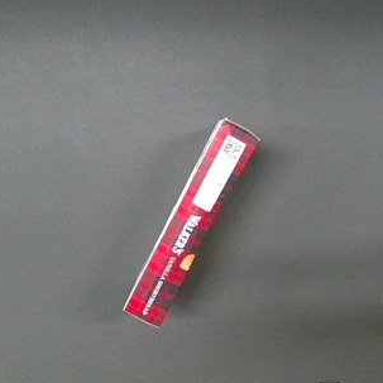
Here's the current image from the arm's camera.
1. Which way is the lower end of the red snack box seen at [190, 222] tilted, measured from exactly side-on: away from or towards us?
Away from us
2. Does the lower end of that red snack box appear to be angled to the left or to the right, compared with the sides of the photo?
To the left
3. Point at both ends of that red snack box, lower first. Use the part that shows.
[142, 320] and [238, 125]
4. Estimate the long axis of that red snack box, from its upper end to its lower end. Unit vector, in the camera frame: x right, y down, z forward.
(-0.43, 0.88, 0.20)
